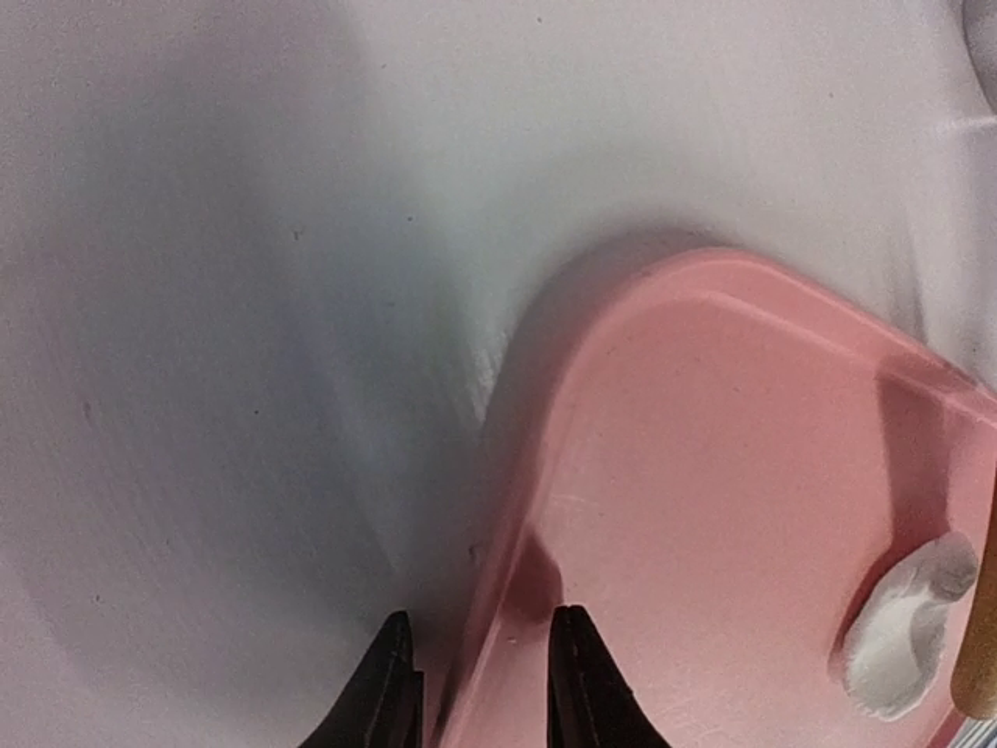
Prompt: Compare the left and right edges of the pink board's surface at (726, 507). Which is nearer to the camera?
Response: Left

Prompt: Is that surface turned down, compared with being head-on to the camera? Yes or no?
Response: Yes

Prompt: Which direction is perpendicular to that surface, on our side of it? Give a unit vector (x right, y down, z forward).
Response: x=0.22, y=0.14, z=-0.96

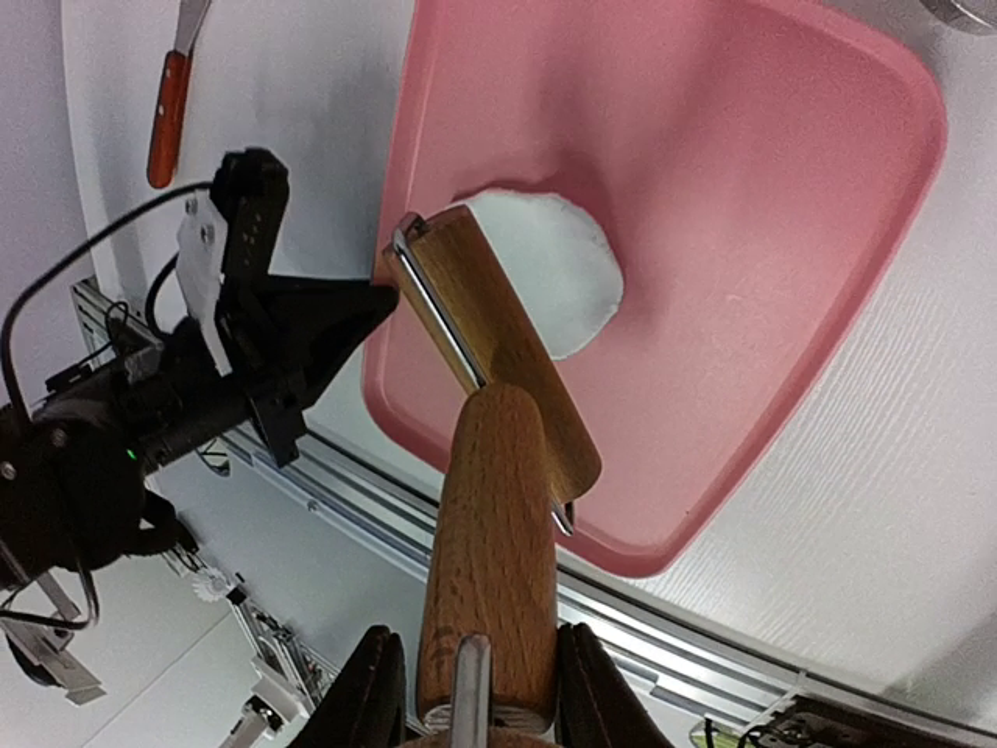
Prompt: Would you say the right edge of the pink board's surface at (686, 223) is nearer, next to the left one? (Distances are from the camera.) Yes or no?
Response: Yes

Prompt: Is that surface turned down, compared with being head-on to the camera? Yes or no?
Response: Yes

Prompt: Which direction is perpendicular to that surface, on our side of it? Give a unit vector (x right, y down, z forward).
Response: x=-0.49, y=0.46, z=-0.74

